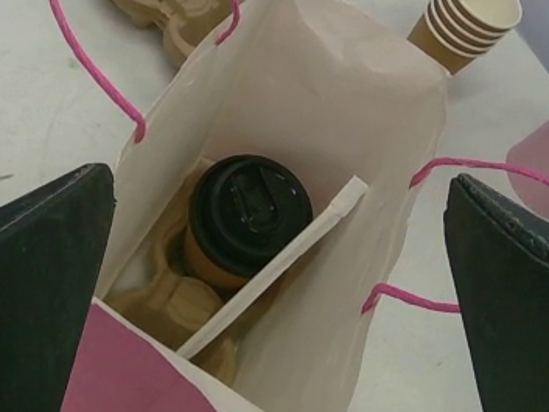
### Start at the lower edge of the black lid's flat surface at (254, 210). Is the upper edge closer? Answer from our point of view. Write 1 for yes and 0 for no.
0

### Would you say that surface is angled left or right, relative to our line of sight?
right

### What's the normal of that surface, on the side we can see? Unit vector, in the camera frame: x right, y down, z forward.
(0.34, -0.34, -0.88)

